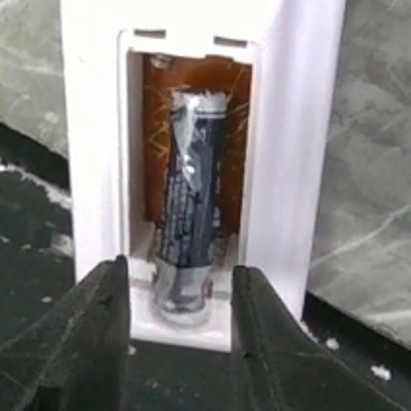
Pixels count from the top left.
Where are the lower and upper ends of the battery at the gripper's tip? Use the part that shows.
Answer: column 177, row 321 and column 204, row 89
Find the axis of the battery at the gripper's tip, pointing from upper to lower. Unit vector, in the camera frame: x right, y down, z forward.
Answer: [-0.10, 0.83, 0.55]
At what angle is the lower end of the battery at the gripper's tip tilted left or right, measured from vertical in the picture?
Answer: 6° left
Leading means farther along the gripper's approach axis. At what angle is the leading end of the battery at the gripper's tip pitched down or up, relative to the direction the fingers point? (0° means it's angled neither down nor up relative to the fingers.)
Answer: 71° up
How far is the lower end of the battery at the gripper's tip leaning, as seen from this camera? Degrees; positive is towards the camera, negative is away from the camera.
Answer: -34
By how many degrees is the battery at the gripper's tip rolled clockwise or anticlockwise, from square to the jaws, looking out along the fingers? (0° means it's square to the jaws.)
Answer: 7° clockwise
